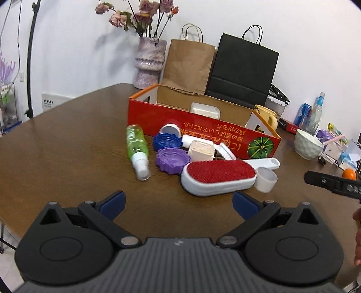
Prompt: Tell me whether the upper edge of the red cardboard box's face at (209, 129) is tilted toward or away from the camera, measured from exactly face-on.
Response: toward

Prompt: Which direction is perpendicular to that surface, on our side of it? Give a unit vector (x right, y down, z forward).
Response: x=-0.12, y=0.50, z=-0.86

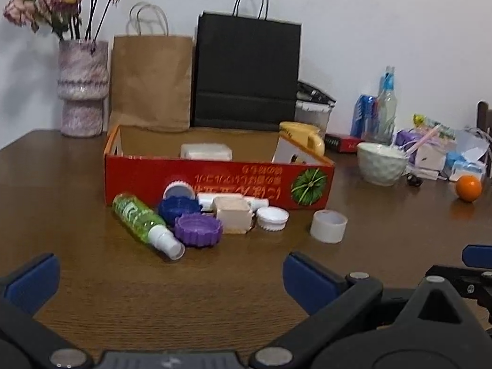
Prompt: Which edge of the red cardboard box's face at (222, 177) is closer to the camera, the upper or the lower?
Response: the upper edge

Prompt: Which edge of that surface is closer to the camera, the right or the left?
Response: the left edge

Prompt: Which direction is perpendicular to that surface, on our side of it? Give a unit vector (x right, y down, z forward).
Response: x=0.27, y=0.36, z=-0.89

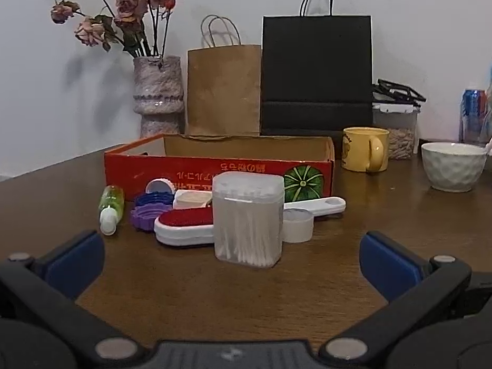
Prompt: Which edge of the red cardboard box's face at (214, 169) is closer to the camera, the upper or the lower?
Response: the upper edge

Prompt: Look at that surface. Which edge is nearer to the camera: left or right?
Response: the right edge

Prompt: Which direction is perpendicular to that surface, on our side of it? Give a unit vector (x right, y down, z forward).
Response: x=-0.18, y=0.27, z=-0.95

